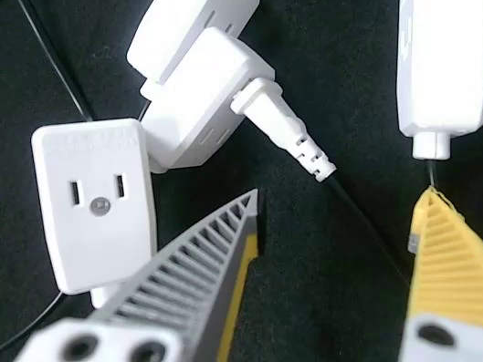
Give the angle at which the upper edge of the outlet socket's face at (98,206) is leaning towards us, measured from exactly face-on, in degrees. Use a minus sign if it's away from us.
7
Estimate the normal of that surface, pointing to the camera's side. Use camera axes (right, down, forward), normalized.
[0.29, 0.06, -0.95]
